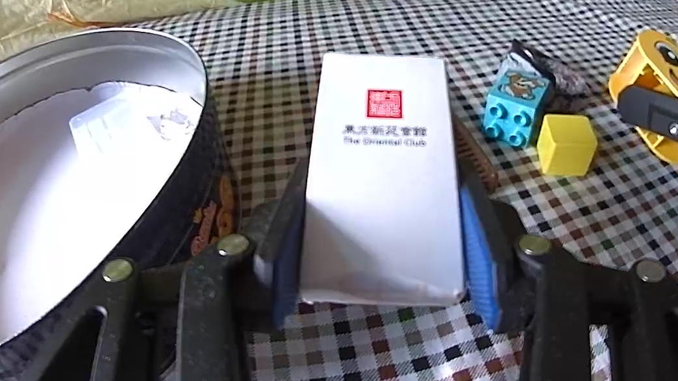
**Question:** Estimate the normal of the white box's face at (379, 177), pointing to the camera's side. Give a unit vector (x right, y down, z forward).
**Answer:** (-0.06, -0.36, -0.93)

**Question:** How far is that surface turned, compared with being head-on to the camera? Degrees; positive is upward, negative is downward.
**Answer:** 23

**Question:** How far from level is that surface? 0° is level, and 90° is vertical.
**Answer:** 21°

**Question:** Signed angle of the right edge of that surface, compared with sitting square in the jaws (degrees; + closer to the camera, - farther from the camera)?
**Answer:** -1

